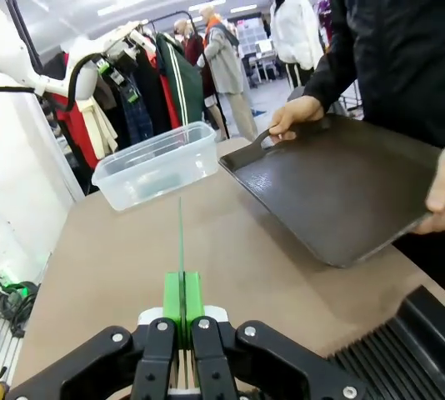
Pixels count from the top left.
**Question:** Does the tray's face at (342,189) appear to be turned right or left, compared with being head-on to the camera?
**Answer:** Left

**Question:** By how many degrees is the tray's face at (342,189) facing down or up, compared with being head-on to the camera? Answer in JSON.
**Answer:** {"direction": "up", "degrees": 56}

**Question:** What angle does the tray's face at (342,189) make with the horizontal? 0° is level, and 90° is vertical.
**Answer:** 6 deg

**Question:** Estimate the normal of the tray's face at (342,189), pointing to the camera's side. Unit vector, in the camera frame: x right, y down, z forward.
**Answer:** (-0.38, -0.80, -0.46)

